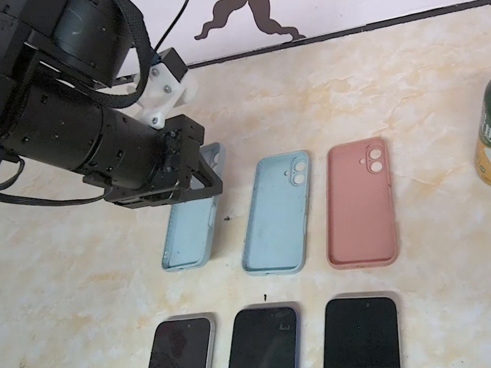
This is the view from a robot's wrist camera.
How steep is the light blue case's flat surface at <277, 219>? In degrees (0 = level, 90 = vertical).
1°
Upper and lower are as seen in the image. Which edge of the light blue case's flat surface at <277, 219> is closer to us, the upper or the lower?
the lower edge
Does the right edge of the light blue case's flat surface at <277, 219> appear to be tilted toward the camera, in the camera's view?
yes
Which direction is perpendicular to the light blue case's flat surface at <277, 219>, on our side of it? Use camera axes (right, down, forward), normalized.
x=-0.45, y=-0.53, z=-0.72
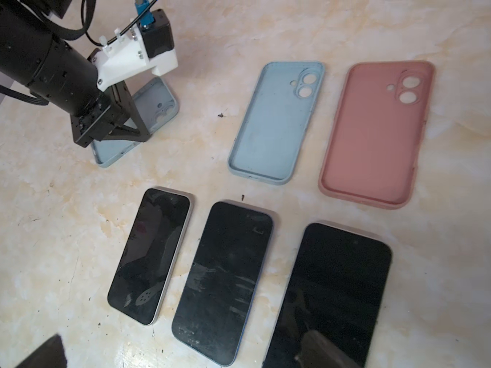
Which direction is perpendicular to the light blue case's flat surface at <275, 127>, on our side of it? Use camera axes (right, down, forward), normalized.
x=-0.15, y=-0.40, z=-0.90
